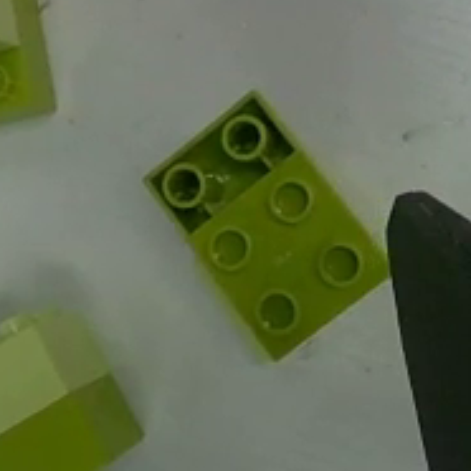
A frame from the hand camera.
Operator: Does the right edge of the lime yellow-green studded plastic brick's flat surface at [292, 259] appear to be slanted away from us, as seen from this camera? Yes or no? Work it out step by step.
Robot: Normal (right, down, forward): (-0.21, 0.01, -0.98)
Result: no
